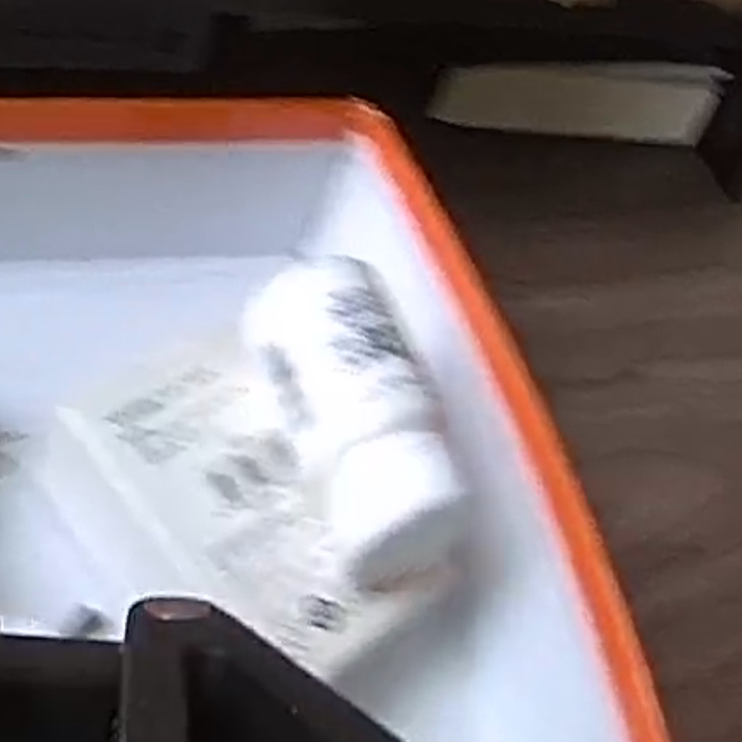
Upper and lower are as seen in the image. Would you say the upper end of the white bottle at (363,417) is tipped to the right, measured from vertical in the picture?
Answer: no
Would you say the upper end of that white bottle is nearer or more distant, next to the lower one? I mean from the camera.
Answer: more distant
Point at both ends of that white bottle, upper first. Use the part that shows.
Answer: (298,261) and (418,575)
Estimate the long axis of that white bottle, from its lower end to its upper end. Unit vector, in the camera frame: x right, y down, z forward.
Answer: [-0.40, -0.83, 0.38]
